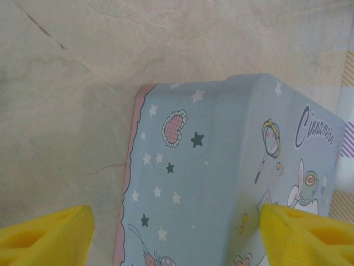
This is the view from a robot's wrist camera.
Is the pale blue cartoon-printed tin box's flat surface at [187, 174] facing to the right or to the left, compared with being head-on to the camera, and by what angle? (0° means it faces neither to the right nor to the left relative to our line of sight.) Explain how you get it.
Normal (right, down, forward): (-0.71, -0.07, -0.70)
Result: Left by 43 degrees.
